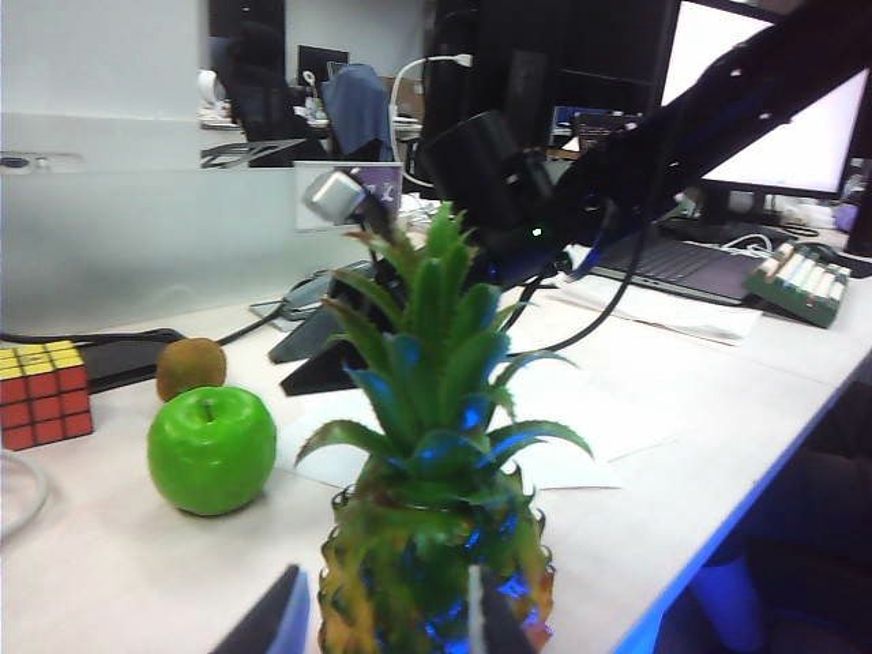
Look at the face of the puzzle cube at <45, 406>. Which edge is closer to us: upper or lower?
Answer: The upper edge
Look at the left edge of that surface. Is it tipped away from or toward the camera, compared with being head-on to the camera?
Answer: Toward the camera
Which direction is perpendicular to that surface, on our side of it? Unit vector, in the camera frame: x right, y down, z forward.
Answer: x=0.62, y=0.31, z=-0.72
